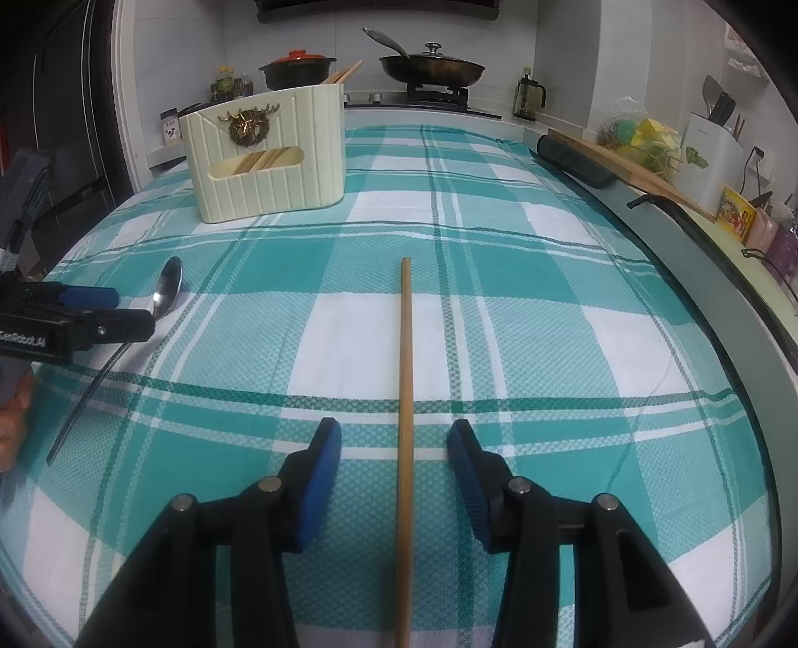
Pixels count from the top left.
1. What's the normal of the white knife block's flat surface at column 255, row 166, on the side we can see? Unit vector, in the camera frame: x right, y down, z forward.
(0.11, 0.71, -0.70)
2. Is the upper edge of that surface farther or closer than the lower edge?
closer
